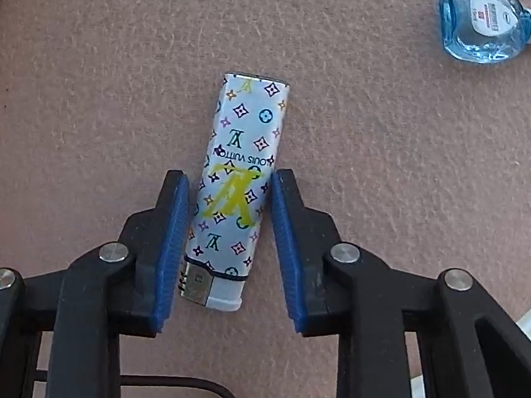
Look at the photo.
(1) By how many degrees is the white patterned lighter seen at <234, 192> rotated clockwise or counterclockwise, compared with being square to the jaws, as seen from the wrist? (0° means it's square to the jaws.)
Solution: clockwise by 16 degrees
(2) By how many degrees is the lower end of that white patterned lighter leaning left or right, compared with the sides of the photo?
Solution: left by 15 degrees
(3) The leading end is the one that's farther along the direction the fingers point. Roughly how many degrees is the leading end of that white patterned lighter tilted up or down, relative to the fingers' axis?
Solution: up by 65 degrees
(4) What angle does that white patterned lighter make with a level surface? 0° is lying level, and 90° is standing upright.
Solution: 3 degrees
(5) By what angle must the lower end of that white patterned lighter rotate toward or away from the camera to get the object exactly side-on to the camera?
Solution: turn it toward the camera by 7 degrees
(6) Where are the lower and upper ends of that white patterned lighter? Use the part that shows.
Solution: <202, 306> and <263, 77>
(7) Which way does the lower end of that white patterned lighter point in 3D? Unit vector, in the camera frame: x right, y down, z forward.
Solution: (-0.25, 0.96, 0.10)
